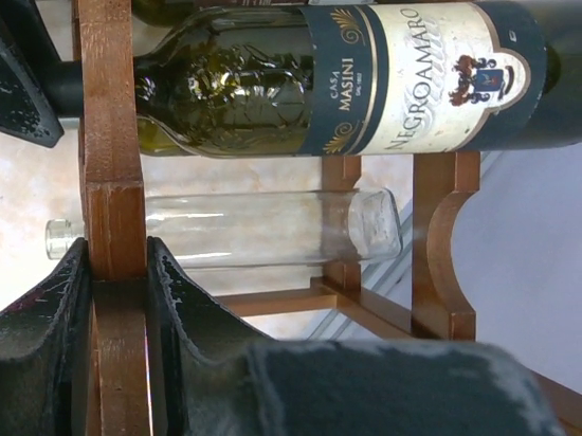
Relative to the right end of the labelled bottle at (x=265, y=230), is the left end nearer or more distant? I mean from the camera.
Nearer.
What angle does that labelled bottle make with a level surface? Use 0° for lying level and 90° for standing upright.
15°.
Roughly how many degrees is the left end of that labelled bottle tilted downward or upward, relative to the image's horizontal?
1° down.
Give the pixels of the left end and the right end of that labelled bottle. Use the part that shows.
(x=146, y=232) and (x=400, y=227)
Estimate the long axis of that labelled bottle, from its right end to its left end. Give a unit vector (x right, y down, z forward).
(-0.98, 0.04, -0.20)
